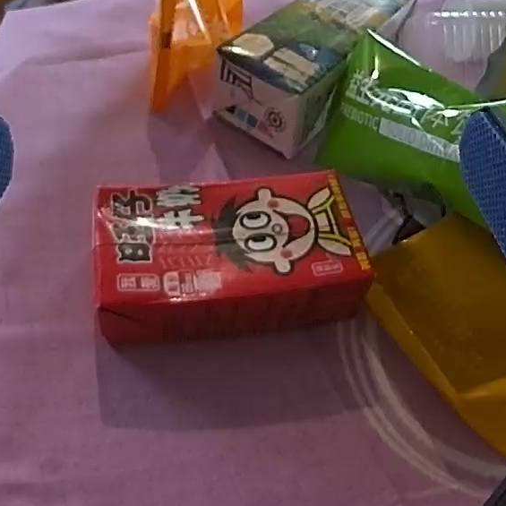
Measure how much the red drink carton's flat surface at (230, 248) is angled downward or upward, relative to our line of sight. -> upward by 34°
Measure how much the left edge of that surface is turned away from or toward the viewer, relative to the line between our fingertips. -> toward the viewer by 1°
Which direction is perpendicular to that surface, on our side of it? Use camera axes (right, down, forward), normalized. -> x=0.06, y=-0.55, z=-0.83
